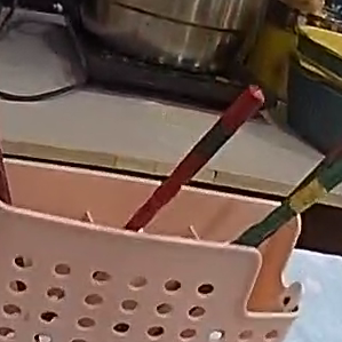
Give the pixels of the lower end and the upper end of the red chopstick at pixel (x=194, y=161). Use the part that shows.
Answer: (x=128, y=232) and (x=260, y=89)
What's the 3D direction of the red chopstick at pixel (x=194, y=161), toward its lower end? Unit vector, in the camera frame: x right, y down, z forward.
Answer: (-0.58, 0.63, 0.52)
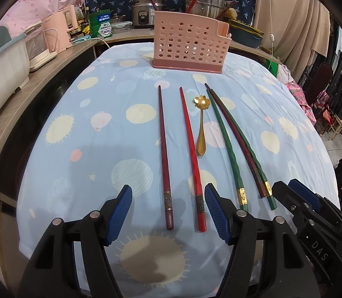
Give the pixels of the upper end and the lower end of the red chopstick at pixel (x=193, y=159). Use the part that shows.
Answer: (x=180, y=87) and (x=202, y=232)
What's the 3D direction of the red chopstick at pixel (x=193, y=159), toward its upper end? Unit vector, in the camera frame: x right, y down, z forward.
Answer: (-0.06, -0.84, 0.54)
